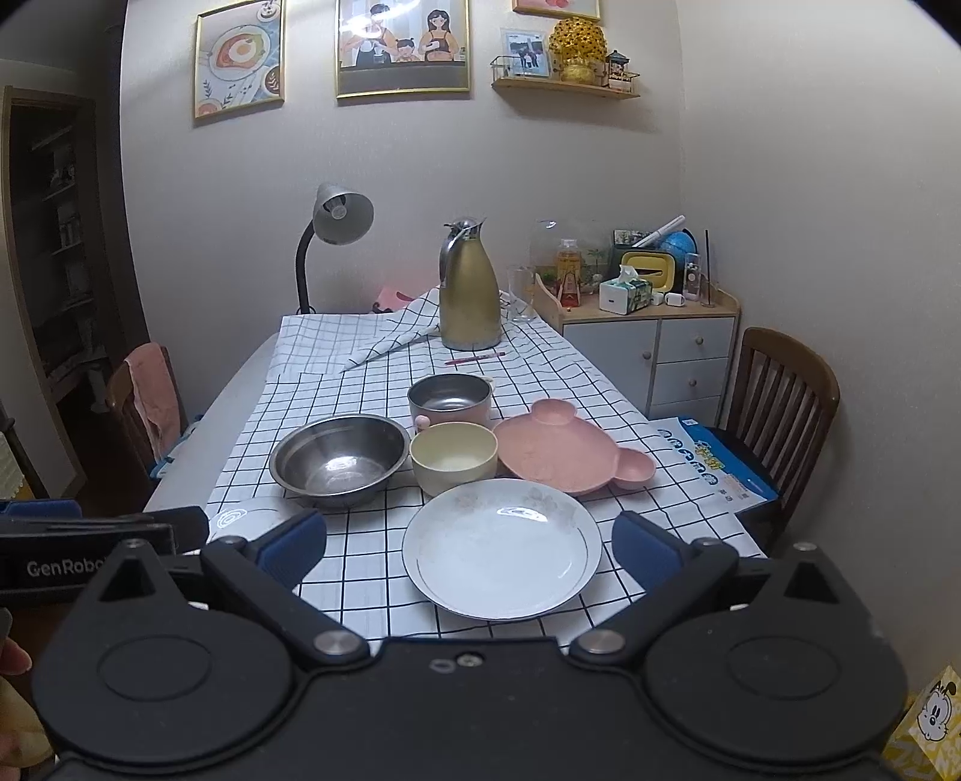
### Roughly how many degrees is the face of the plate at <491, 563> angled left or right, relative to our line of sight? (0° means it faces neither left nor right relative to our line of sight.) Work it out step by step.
Normal (right, down, forward): x=-0.04, y=-0.90, z=-0.43
Result: 1° left.

